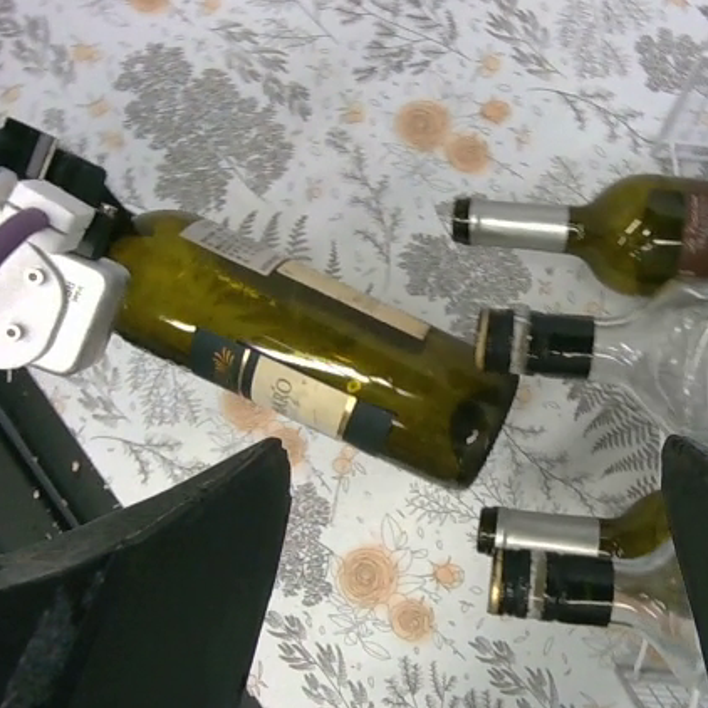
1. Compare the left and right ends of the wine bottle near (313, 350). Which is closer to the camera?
The right end
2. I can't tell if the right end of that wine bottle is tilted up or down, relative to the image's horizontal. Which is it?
Down
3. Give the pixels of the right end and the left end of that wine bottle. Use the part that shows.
(495, 435) and (106, 253)
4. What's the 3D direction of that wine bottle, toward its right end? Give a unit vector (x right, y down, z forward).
x=0.88, y=0.42, z=-0.22
